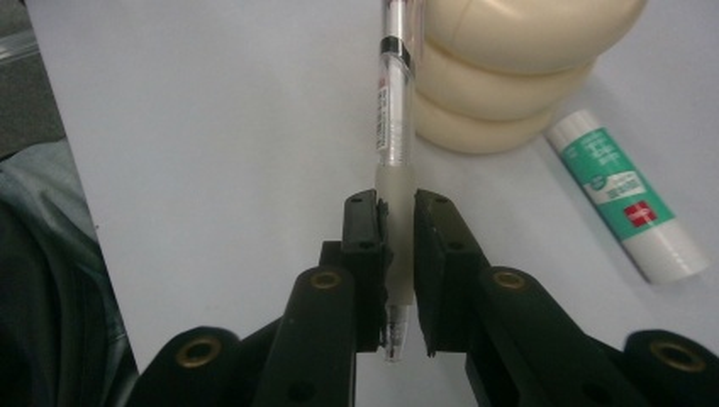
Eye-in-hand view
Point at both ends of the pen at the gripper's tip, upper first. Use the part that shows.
(392, 0) and (401, 360)
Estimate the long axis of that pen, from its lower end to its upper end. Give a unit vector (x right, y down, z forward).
x=-0.01, y=-0.99, z=0.11
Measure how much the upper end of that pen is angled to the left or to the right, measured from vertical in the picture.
1° left
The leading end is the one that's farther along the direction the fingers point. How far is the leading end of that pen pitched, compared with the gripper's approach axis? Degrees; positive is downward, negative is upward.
-66
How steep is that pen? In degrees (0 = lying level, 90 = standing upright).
16°
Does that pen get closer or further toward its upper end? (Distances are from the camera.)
further
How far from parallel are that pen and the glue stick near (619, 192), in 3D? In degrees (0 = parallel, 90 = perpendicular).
26°
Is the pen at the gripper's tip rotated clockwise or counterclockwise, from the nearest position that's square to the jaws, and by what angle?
1° CCW
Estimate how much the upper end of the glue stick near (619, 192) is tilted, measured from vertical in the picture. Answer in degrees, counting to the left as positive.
36
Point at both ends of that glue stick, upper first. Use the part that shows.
(565, 117) and (681, 277)
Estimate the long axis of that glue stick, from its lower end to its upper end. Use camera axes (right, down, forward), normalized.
x=-0.36, y=-0.86, z=0.36
